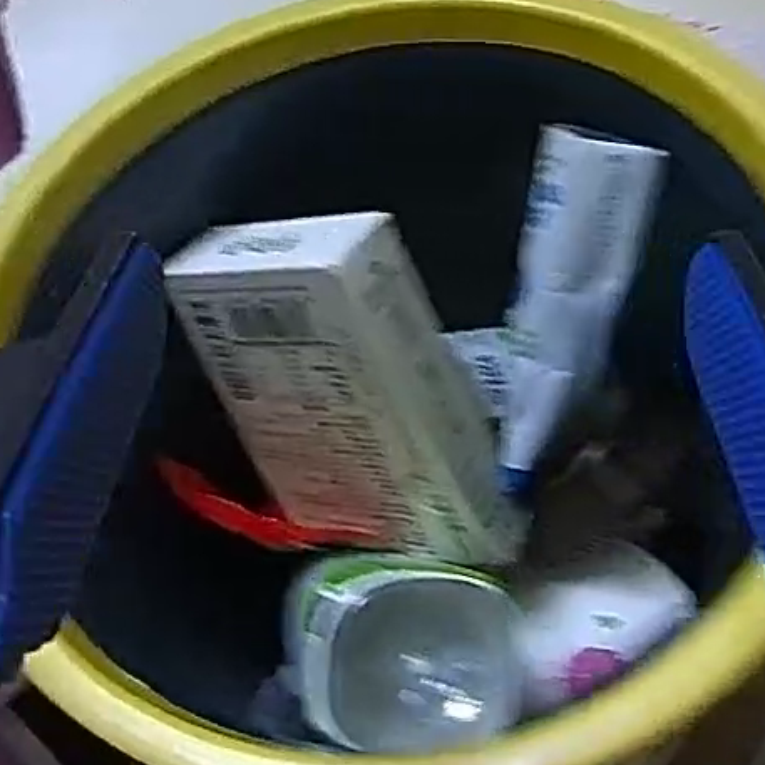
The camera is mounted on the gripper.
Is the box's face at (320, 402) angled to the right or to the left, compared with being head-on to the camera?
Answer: left
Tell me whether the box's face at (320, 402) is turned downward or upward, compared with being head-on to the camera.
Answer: down
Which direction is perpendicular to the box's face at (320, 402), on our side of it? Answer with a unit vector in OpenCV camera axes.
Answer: (-0.41, 0.55, -0.72)
